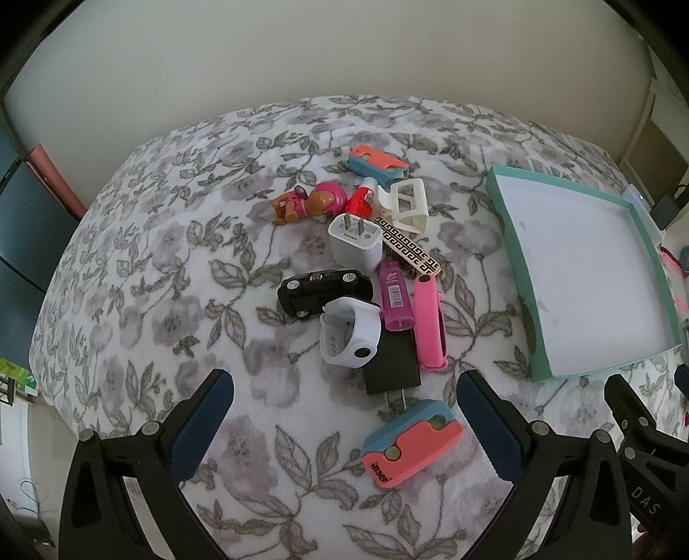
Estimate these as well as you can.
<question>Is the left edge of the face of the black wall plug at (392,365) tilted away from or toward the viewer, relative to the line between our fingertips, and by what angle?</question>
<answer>8° away from the viewer.</answer>
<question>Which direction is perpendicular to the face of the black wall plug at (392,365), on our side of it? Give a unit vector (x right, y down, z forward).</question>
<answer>[-0.12, -0.29, -0.95]</answer>
